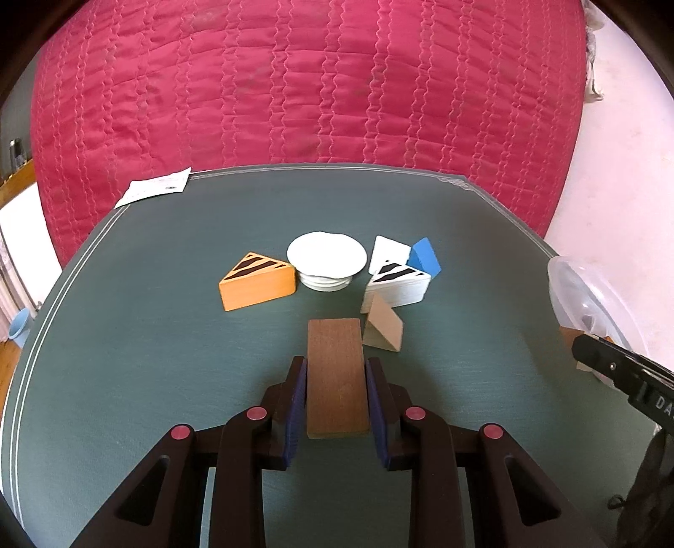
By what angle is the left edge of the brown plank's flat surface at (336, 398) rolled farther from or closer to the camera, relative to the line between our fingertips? closer to the camera by 3 degrees
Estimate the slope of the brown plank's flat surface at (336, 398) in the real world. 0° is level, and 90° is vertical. 10 degrees
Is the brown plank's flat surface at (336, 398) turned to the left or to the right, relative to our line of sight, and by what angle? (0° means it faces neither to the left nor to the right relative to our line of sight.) to the right by 3 degrees
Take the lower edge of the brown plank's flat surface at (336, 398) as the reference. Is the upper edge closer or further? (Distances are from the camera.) further
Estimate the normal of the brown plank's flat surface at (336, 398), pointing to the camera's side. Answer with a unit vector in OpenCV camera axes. (0.06, -0.64, -0.76)
